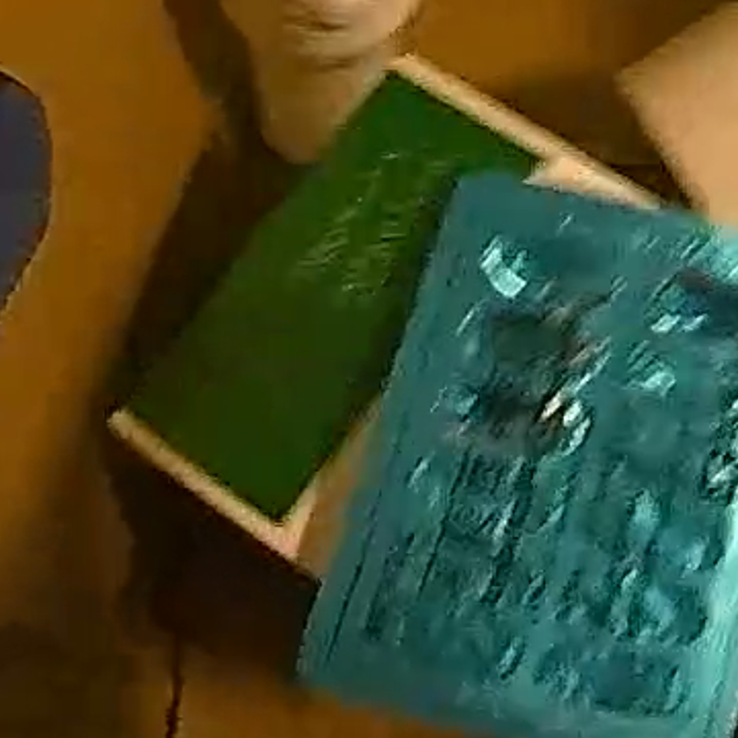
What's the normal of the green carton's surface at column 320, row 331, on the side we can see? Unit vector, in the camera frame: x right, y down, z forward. [-0.24, -0.22, -0.95]
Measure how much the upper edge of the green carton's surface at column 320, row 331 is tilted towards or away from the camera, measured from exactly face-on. Away from the camera by 15°.
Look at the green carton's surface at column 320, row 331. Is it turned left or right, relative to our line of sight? Left.
